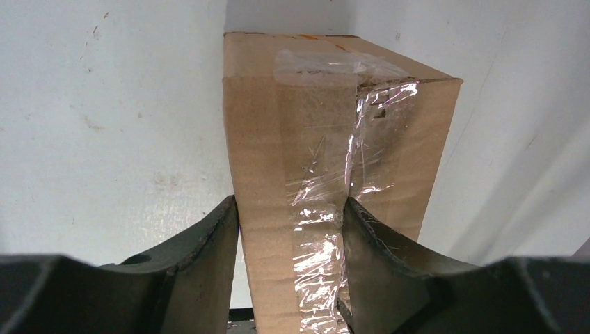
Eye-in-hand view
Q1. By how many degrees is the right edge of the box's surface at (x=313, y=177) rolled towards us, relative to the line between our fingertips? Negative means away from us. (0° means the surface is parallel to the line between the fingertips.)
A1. -12

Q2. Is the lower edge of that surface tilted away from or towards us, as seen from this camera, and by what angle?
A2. away by 32 degrees

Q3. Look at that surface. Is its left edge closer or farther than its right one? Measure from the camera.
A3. closer

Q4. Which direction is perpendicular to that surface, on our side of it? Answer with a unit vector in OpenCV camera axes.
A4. x=0.21, y=0.48, z=-0.85

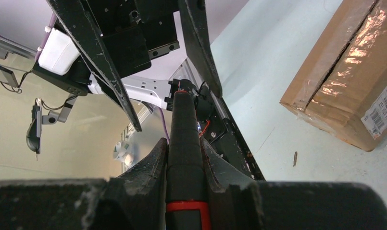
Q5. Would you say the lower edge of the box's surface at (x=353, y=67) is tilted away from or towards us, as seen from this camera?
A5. towards

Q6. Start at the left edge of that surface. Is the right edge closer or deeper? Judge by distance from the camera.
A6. closer

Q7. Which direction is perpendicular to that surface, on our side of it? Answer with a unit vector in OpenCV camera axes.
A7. x=-0.77, y=-0.33, z=-0.55

